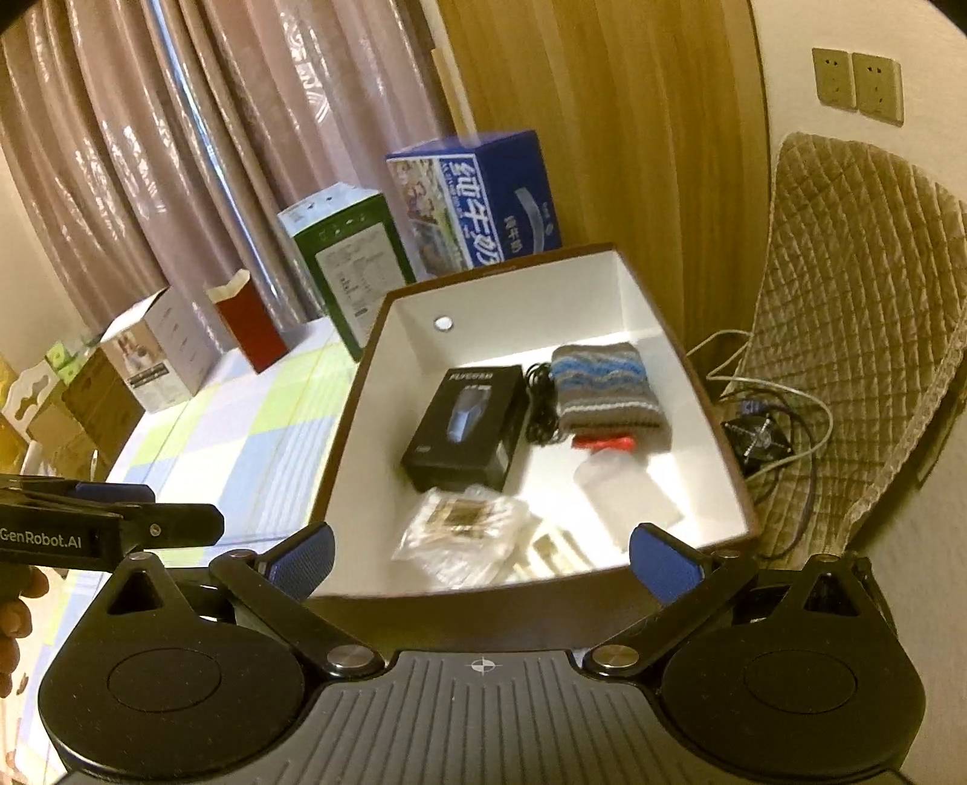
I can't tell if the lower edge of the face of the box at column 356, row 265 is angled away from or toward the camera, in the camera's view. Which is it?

away

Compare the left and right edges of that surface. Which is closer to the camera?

left

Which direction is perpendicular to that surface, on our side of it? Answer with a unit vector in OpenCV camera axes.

(0.46, 0.48, -0.75)

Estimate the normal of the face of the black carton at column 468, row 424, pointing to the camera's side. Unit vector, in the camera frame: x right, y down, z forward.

(-0.24, -0.73, -0.64)

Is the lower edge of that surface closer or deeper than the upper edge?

closer

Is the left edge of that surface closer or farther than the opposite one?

farther

